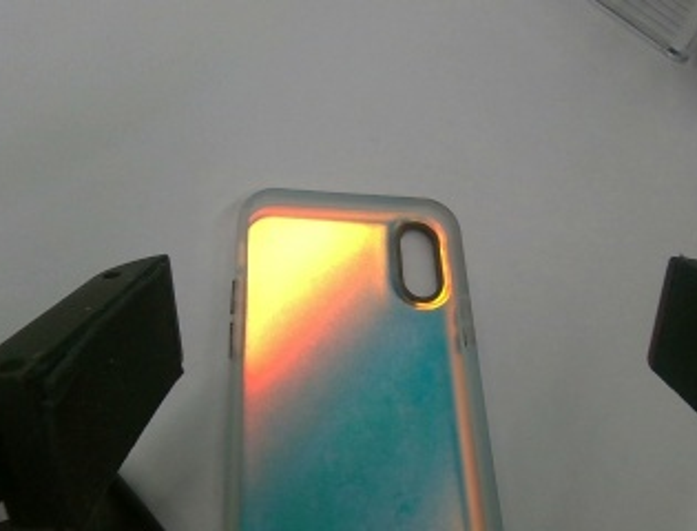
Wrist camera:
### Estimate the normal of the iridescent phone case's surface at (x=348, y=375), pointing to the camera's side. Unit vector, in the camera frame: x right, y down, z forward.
(0.21, -0.39, -0.90)

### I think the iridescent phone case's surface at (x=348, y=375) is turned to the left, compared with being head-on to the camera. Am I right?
No

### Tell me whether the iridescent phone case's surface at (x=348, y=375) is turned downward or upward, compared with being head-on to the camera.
Up

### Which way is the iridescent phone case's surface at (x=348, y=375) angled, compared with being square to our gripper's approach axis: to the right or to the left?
Right

